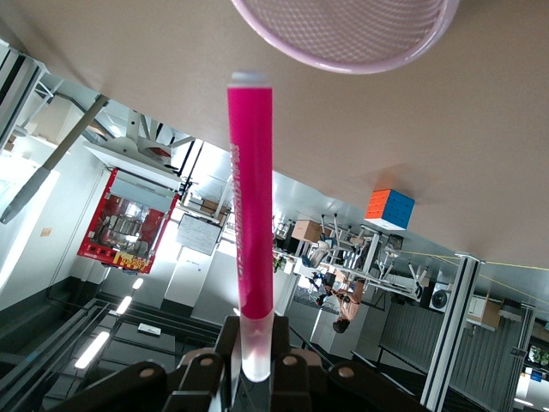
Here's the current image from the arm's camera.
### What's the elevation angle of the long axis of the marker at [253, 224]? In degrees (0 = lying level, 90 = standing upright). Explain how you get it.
Ends: upper [249, 73]; lower [257, 381]
Axis, lower to upper (right, down, forward): x=0.00, y=-0.91, z=-0.42
Up: x=-0.33, y=0.93, z=-0.15
Result: 52°.

